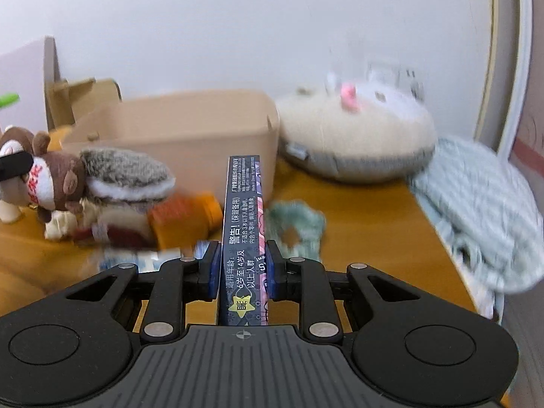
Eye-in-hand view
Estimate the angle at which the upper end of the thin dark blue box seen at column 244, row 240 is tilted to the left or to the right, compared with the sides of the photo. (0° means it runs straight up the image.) 0 degrees
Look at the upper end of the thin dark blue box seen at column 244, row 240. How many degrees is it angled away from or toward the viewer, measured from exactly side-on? 43 degrees away from the viewer
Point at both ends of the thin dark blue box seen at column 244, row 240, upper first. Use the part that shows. column 244, row 155 and column 243, row 326
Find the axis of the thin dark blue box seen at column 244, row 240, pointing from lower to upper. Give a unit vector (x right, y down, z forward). [-0.07, -0.69, 0.72]
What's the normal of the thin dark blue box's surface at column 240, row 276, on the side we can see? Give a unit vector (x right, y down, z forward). [0.00, -0.75, -0.66]
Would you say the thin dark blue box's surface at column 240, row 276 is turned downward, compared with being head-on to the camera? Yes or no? no
